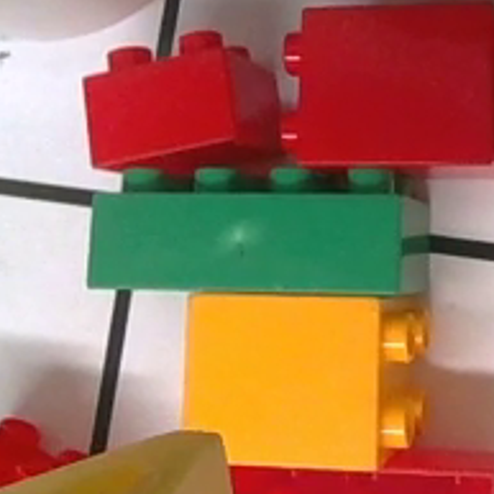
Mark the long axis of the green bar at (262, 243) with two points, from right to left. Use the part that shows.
(427, 245) and (89, 240)
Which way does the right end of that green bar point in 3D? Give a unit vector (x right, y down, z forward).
(0.94, 0.03, -0.35)
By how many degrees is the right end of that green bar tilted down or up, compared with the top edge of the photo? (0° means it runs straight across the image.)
1 degree down
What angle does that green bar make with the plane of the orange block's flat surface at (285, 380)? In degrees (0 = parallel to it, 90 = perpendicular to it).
0 degrees
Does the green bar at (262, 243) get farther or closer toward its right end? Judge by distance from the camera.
Closer
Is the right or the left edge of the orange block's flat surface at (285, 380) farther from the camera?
Left
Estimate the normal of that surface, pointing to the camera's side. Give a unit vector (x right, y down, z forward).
(-0.35, -0.01, -0.94)
